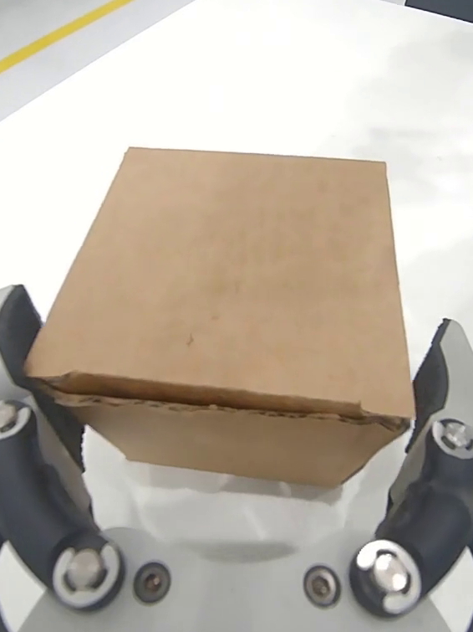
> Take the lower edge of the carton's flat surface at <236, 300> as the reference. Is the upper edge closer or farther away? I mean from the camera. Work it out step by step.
Normal (right, down, forward): x=-0.07, y=-0.47, z=-0.88
Result: Farther away.
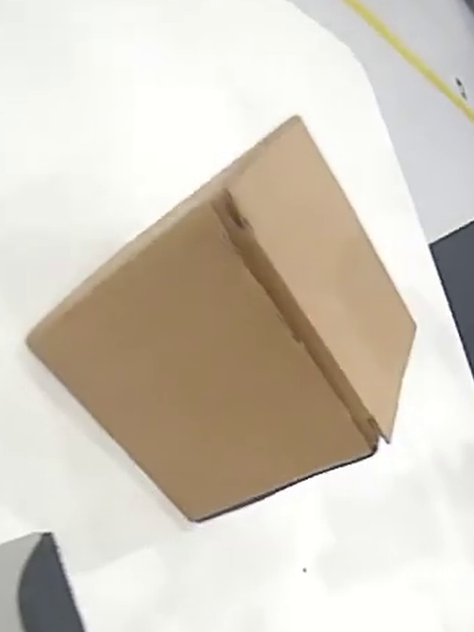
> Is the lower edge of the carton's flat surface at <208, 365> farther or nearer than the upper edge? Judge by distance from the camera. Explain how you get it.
Normal (right, down, forward): x=-0.31, y=0.42, z=-0.86
Result: Farther.
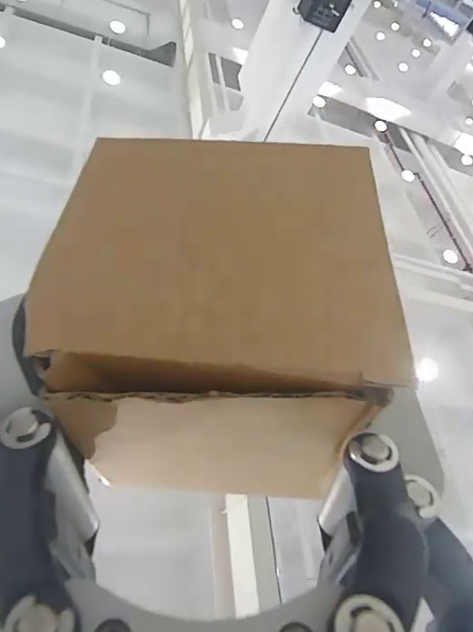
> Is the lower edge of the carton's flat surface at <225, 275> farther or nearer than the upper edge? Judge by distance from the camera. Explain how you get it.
Normal (right, down, forward): x=0.07, y=-0.62, z=-0.78
Result: Nearer.
